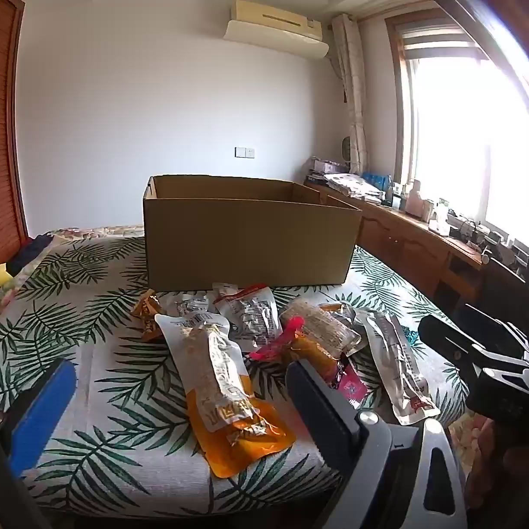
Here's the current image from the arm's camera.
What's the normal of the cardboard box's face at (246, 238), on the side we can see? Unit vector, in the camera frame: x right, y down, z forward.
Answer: [0.35, 0.47, -0.81]
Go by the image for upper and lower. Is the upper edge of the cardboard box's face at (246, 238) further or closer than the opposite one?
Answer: closer
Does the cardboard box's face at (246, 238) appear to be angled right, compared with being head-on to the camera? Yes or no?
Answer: yes
